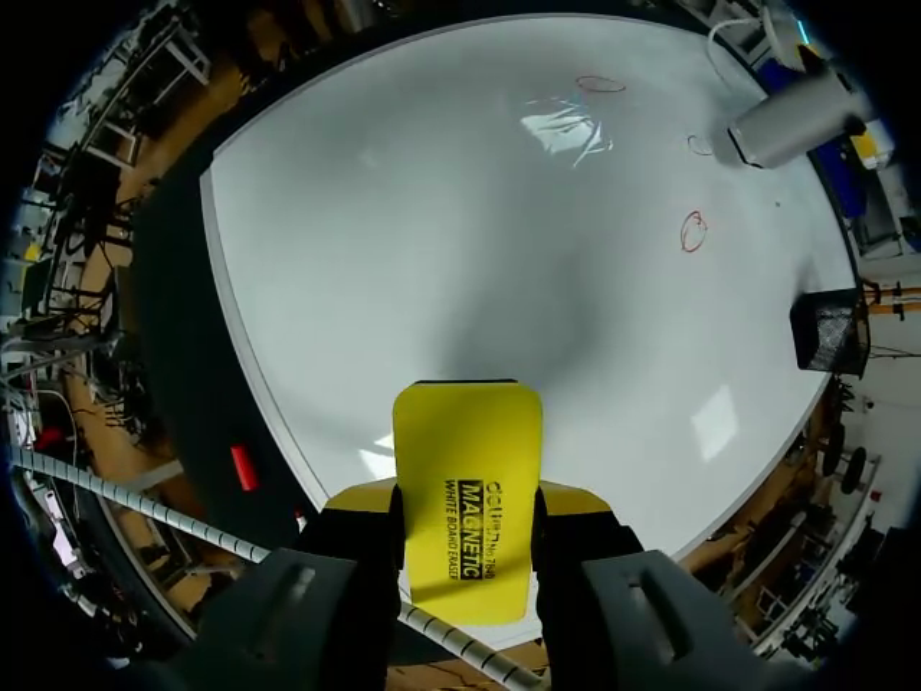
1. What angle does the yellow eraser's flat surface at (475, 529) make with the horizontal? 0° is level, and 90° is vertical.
4°
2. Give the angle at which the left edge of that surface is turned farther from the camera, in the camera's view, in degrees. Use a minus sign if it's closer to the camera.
1
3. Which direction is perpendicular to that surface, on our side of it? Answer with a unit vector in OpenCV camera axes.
[-0.06, -0.06, -1.00]
